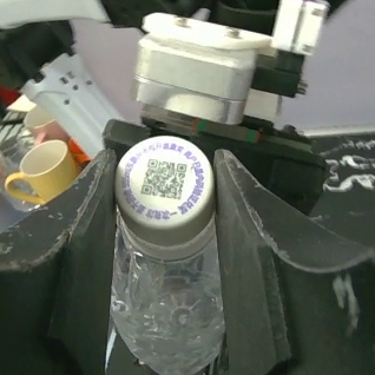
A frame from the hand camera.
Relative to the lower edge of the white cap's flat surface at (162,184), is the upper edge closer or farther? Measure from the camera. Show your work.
Normal (right, down, forward): (0.03, -0.40, -0.92)
Result: farther
